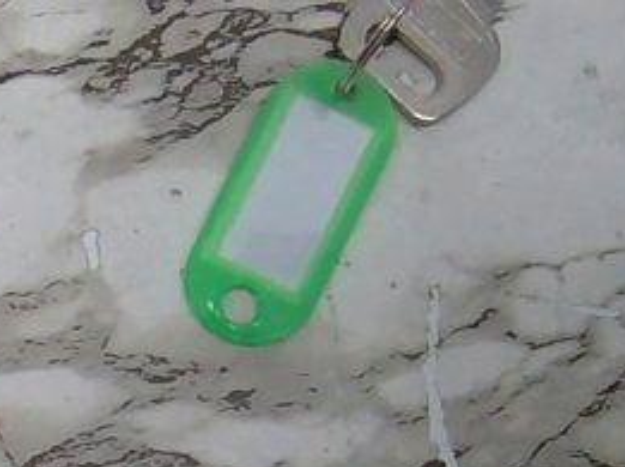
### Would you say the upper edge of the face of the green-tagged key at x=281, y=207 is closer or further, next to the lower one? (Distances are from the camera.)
further

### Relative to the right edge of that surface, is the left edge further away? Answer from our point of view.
no

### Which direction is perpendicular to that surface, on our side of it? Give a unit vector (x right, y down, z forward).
x=0.29, y=-0.36, z=-0.89

